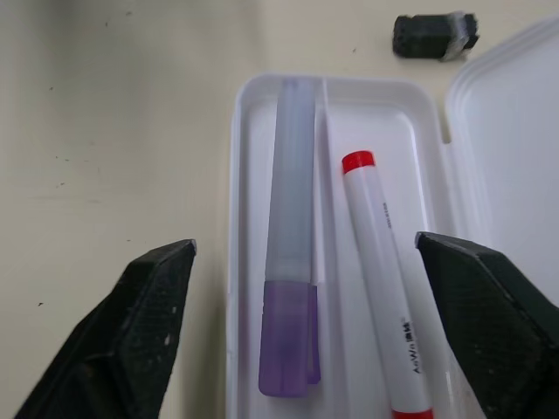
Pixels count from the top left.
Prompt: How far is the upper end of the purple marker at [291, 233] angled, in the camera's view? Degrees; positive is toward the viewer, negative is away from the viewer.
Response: -23

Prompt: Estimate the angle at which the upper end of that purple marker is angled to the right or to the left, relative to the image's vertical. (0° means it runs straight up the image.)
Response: To the right by 2 degrees.

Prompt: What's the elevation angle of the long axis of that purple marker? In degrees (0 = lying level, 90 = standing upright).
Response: 6 degrees.

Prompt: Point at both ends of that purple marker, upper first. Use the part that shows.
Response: [295, 79] and [286, 397]

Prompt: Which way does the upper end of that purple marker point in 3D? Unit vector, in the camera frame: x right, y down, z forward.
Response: x=0.04, y=-0.92, z=0.38

